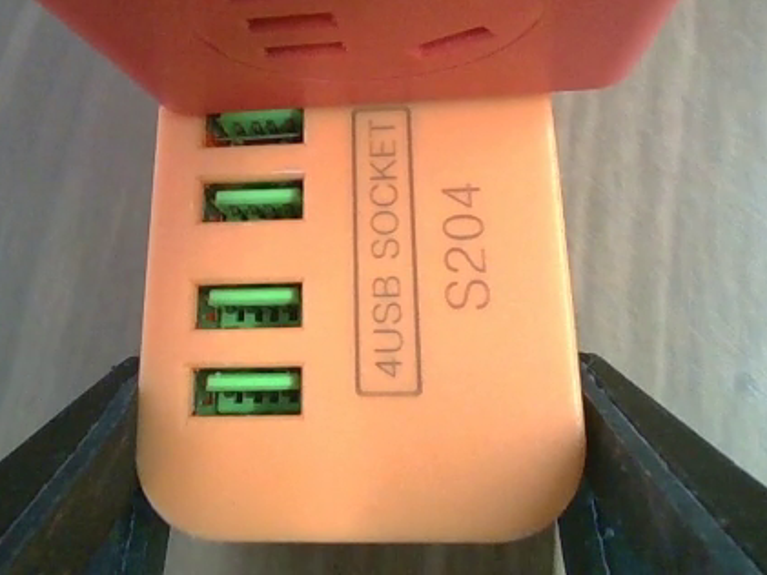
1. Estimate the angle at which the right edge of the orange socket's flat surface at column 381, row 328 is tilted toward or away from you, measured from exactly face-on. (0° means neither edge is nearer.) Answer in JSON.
{"direction": "toward", "degrees": 4}
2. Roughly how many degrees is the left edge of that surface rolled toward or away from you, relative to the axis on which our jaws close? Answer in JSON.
{"direction": "away", "degrees": 5}
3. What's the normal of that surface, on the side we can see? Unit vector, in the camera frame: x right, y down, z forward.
(-0.06, -0.05, -1.00)
